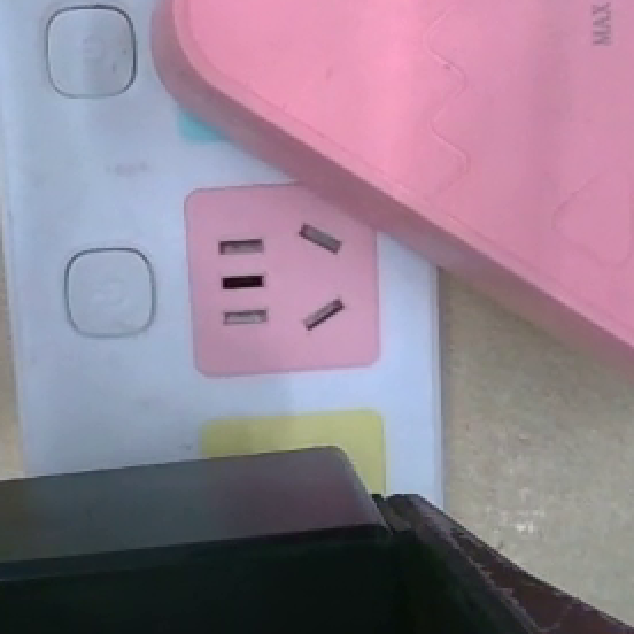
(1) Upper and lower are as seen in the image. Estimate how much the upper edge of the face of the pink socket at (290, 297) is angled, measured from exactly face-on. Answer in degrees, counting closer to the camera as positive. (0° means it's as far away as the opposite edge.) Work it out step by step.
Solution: Normal (right, down, forward): x=0.18, y=0.11, z=-0.98
Result: 5
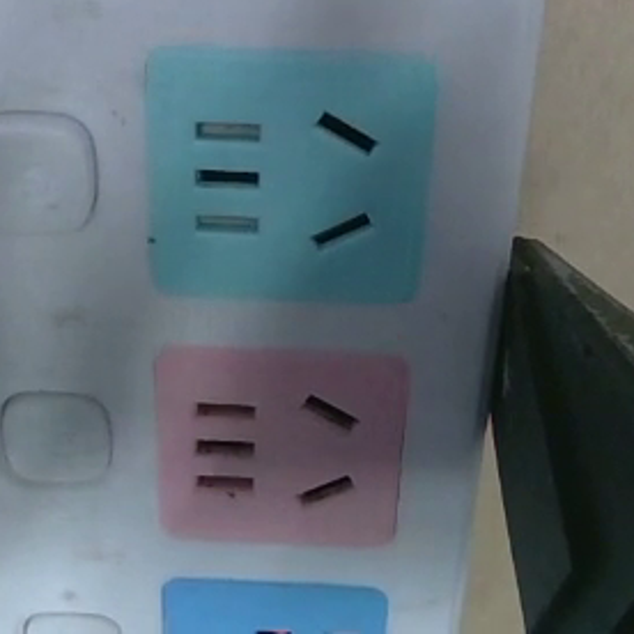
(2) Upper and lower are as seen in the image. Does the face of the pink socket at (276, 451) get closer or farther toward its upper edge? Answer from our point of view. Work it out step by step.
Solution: Normal (right, down, forward): x=0.02, y=0.54, z=-0.84
Result: closer
